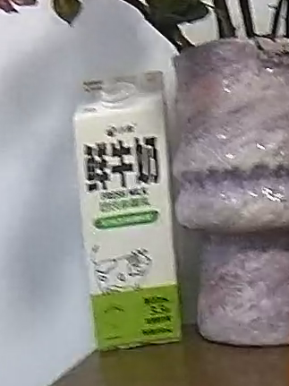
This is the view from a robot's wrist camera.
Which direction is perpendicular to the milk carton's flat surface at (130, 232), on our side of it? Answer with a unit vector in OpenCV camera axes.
x=-0.09, y=0.01, z=-1.00
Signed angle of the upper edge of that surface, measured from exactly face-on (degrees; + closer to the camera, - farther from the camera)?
4
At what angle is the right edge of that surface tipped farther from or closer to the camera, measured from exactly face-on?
Closer by 6°
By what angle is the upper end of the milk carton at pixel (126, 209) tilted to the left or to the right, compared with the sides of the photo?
Left by 5°
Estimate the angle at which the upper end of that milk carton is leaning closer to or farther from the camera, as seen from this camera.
Closer by 1°
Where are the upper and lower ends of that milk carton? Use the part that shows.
(117, 75) and (140, 345)
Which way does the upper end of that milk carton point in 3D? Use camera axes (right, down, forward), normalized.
x=-0.10, y=-0.99, z=0.01
